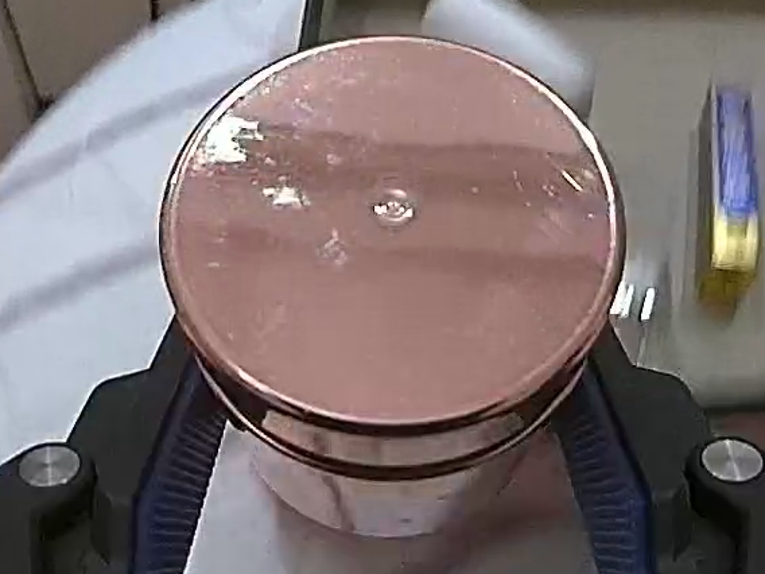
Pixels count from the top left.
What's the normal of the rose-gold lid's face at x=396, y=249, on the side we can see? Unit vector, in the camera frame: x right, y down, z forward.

x=0.00, y=-0.40, z=-0.92

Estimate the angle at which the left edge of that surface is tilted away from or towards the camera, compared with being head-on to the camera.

1 degree towards the camera

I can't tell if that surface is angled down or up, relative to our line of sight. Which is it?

up

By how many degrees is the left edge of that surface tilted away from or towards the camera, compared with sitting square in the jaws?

1 degree away from the camera

